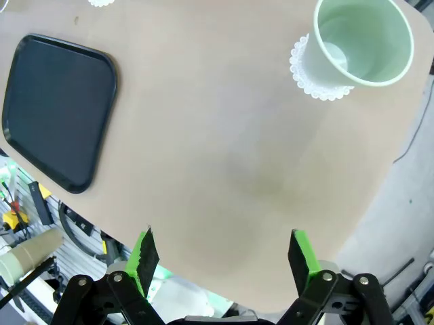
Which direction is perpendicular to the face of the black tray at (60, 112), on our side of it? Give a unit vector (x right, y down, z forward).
(-0.22, 0.21, -0.95)
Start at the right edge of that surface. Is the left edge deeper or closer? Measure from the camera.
deeper
